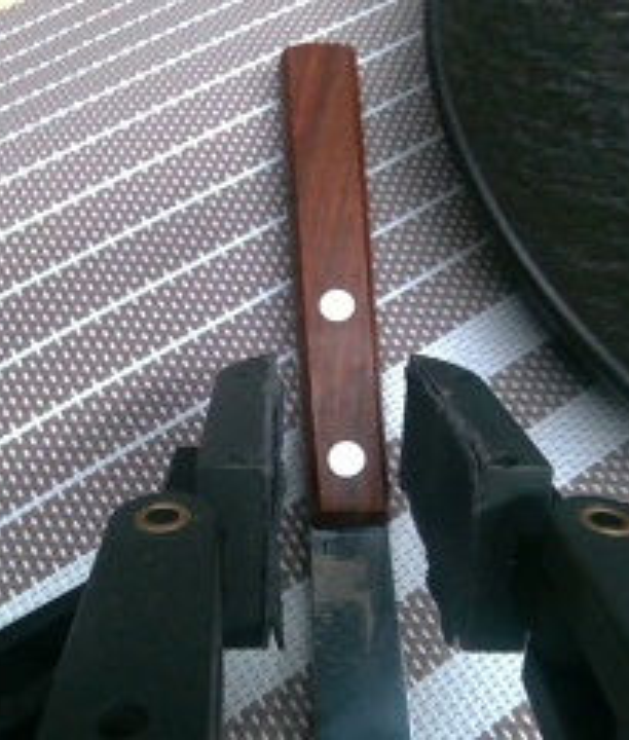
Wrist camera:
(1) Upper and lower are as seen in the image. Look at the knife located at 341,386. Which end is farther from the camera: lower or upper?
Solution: upper
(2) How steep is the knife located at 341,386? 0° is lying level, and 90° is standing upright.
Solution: 4°
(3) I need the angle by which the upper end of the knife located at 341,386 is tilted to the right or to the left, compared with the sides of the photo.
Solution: left by 4°
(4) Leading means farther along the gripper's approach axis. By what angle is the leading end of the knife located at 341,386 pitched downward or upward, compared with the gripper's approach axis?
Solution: up by 56°
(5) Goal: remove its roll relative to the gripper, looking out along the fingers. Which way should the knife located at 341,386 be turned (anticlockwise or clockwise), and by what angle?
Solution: turn it clockwise by 3°
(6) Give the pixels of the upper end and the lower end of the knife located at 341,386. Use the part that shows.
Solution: 318,43 and 365,738
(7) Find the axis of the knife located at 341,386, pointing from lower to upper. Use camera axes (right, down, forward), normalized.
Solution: x=-0.05, y=-0.96, z=0.29
